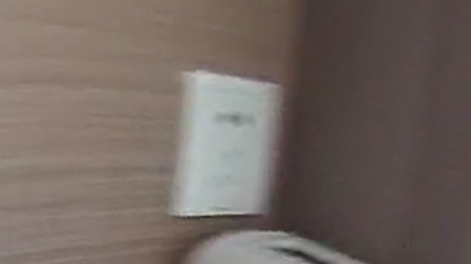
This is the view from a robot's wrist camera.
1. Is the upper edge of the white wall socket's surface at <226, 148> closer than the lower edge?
yes
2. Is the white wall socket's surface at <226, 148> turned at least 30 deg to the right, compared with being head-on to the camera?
yes
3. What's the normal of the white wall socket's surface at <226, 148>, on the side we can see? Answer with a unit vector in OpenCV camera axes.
(0.80, 0.17, -0.58)
